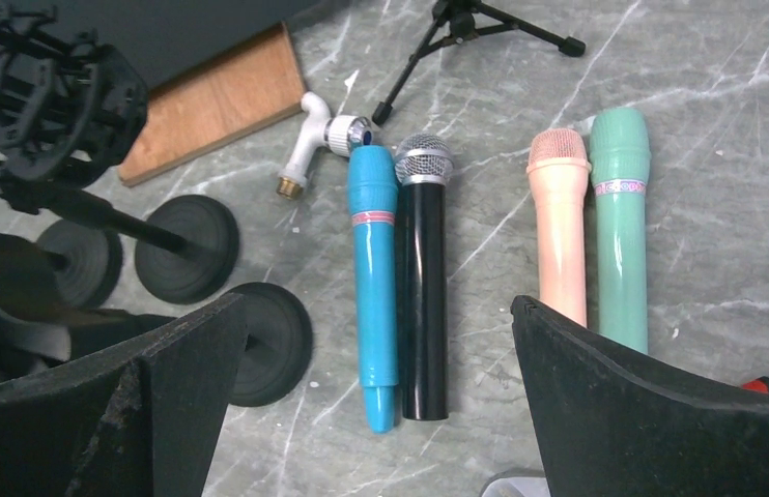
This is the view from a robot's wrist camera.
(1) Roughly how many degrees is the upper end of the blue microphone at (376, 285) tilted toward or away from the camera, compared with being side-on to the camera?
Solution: 7 deg away from the camera
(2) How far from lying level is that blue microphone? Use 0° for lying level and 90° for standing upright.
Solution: 4 deg
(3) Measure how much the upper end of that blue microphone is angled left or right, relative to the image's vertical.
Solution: 3 deg left
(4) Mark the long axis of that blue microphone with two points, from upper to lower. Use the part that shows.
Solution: (369, 145) and (383, 432)
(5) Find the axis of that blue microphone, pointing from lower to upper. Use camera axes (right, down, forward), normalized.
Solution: x=-0.05, y=-0.98, z=0.19
